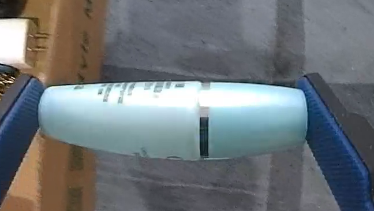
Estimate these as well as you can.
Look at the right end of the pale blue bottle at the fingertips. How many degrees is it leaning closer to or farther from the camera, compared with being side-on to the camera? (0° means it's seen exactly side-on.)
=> 7 degrees closer to the camera
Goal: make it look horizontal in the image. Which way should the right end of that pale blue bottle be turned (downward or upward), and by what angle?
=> turn it 2 degrees upward
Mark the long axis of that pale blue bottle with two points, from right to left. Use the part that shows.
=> 308,120 and 37,109
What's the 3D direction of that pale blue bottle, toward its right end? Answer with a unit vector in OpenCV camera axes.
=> x=1.00, y=0.03, z=-0.06
